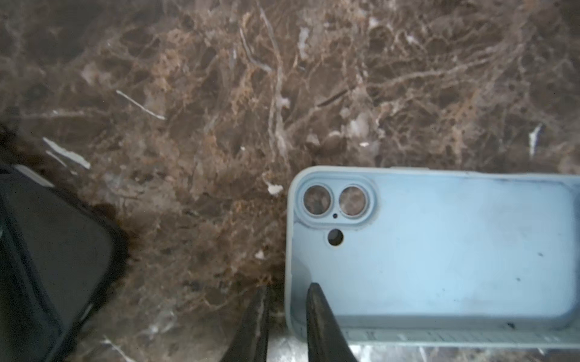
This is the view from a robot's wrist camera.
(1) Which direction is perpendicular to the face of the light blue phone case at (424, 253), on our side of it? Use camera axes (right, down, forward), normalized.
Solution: (0.04, -0.01, -1.00)
